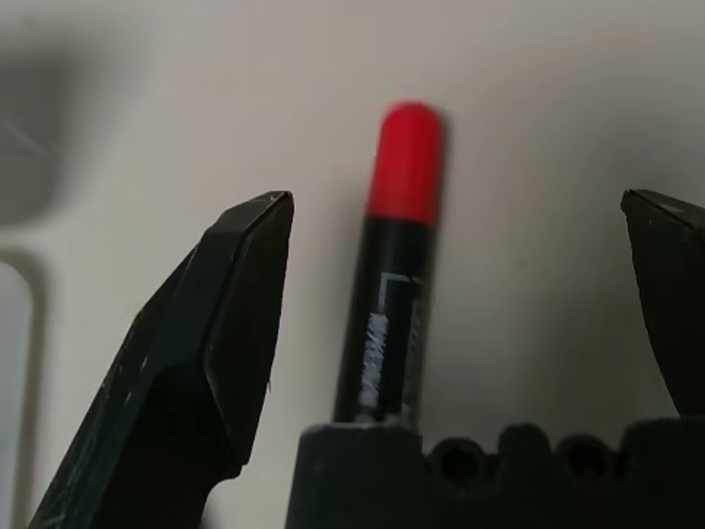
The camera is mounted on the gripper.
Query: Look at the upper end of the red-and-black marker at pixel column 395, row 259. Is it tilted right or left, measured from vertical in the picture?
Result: right
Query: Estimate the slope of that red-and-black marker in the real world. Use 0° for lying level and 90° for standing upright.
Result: 1°
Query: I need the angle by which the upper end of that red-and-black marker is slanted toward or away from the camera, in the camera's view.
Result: away by 6°
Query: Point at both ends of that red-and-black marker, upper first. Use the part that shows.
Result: column 417, row 103 and column 372, row 426
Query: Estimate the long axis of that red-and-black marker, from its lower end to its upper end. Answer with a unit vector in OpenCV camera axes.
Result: [0.15, -0.99, 0.08]
